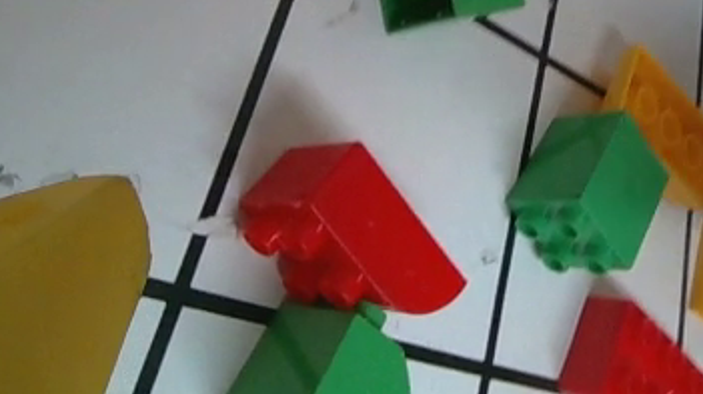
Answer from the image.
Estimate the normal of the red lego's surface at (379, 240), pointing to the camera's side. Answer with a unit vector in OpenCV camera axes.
(0.56, -0.01, -0.83)
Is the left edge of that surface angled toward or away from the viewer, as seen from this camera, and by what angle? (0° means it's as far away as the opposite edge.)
36° toward
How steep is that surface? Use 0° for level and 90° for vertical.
2°
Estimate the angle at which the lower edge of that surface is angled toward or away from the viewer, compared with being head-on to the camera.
2° away
